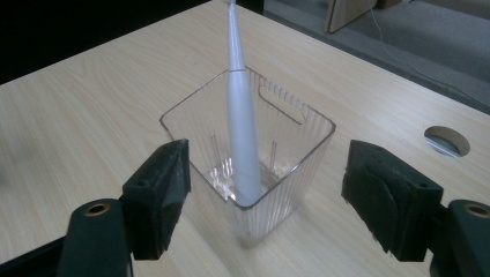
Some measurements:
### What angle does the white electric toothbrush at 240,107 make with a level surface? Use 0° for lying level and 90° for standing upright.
42°

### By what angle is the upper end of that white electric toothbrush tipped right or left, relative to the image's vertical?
left by 5°

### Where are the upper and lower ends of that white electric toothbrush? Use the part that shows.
231,0 and 248,204

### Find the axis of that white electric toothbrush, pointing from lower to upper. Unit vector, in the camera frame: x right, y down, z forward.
[-0.08, -1.00, -0.05]

